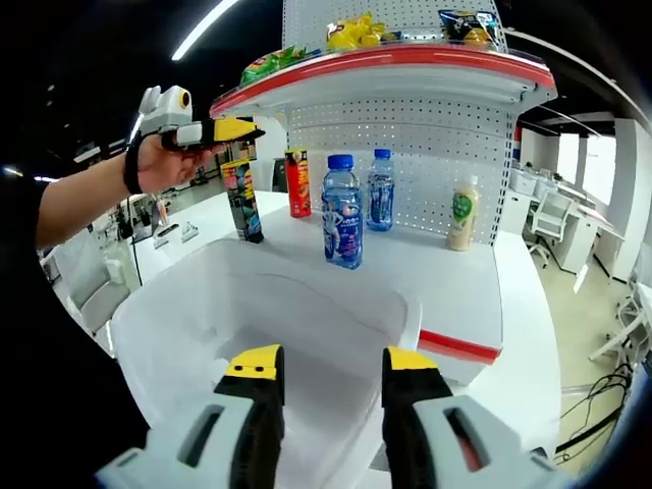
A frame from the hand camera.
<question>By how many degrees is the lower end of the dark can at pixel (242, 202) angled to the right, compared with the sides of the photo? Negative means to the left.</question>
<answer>13</answer>
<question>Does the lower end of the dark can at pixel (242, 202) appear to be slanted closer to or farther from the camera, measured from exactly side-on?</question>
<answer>Farther from the camera</answer>
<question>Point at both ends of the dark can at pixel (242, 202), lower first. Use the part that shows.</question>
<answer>(253, 243) and (234, 160)</answer>
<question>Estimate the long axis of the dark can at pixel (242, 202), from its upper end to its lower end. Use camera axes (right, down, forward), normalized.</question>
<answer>x=0.09, y=0.86, z=0.50</answer>
